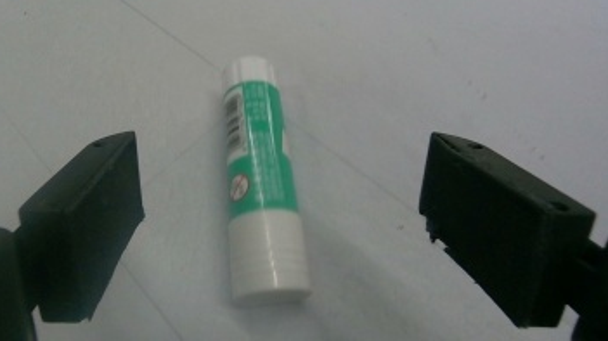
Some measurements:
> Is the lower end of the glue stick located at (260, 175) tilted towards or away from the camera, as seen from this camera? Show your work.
Ends: lower (272, 302); upper (250, 57)
Axis, upper to lower (right, down, forward): [0.13, 0.89, -0.43]
Result: Towards.
